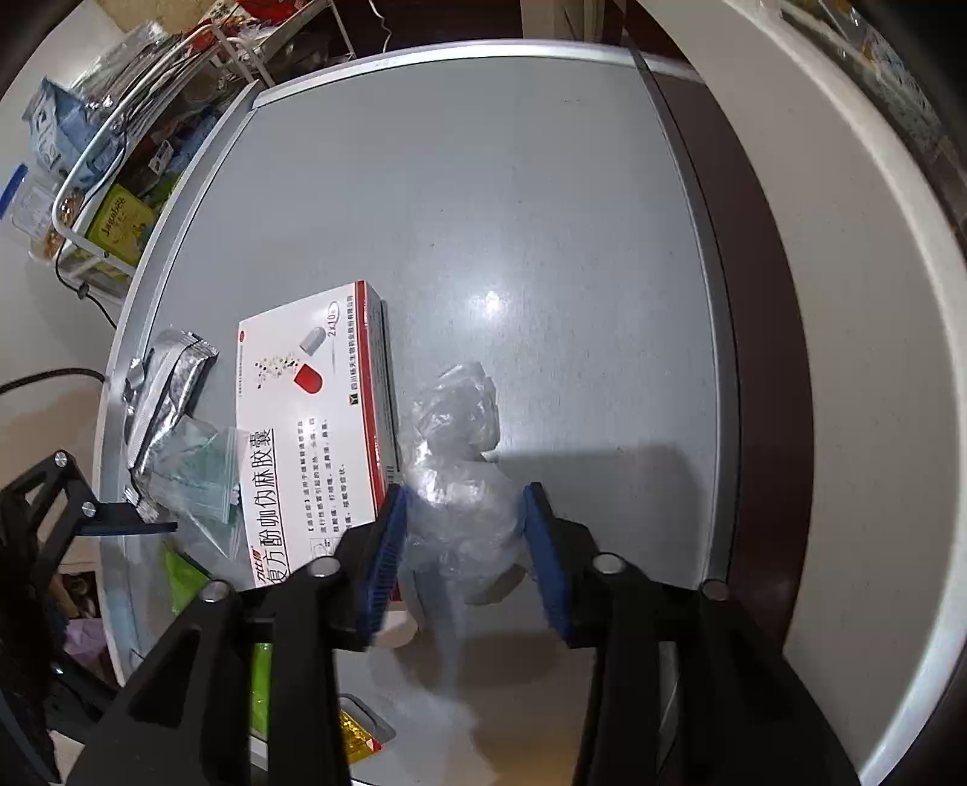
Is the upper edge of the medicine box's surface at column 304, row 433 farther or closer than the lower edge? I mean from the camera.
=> Farther
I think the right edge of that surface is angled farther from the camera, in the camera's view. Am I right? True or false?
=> False
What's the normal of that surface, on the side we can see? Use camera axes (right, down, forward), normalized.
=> x=-0.12, y=-0.23, z=-0.97
